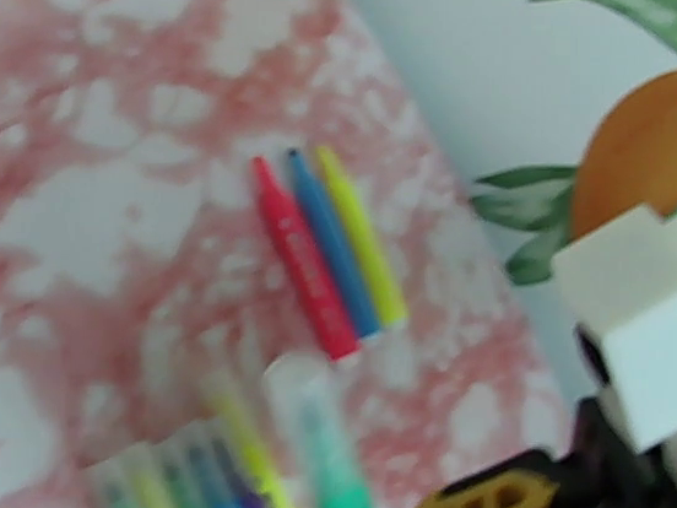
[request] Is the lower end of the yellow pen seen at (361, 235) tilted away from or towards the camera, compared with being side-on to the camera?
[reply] Towards the camera
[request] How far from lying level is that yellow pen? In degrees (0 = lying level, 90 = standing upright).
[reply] 2°
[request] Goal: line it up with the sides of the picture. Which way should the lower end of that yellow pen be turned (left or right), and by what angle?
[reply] Turn it left by 24°
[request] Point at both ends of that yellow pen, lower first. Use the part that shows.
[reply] (399, 325) and (321, 146)
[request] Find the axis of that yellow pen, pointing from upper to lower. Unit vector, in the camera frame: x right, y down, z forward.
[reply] (0.39, 0.90, -0.20)
